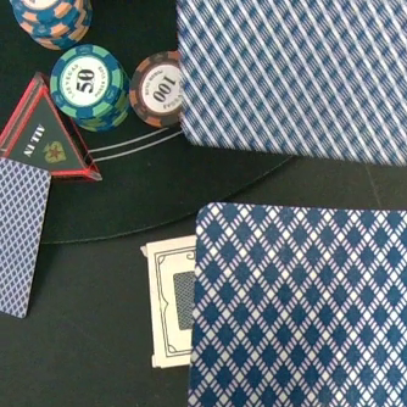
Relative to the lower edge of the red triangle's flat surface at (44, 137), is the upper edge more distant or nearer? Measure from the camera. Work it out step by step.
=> Normal (right, down, forward): [-0.44, -0.21, -0.87]
Result: more distant
